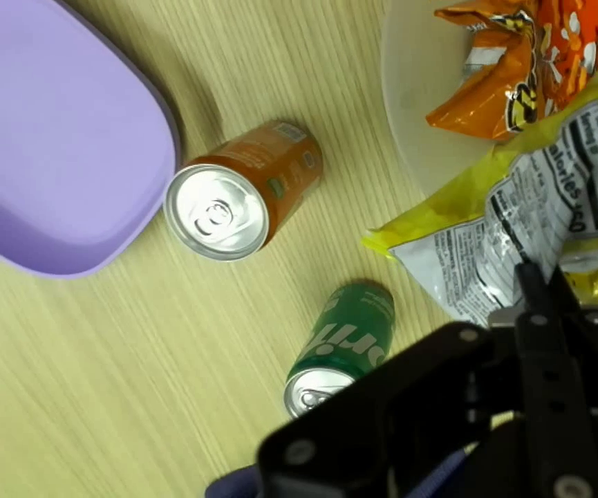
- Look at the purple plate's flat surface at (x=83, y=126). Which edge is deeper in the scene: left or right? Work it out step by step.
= Normal (right, down, forward): (-0.29, 0.40, -0.87)
Result: Left.
